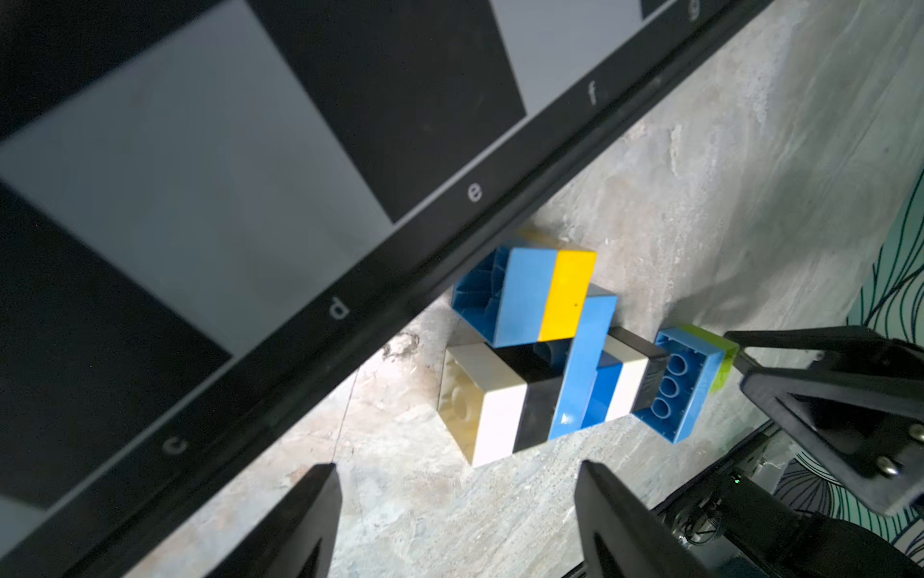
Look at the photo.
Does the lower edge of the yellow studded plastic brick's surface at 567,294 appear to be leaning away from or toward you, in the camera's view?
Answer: away
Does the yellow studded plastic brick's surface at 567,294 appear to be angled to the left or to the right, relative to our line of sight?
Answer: right
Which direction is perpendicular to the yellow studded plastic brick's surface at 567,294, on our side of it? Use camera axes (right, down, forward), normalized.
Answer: (0.43, 0.34, -0.84)
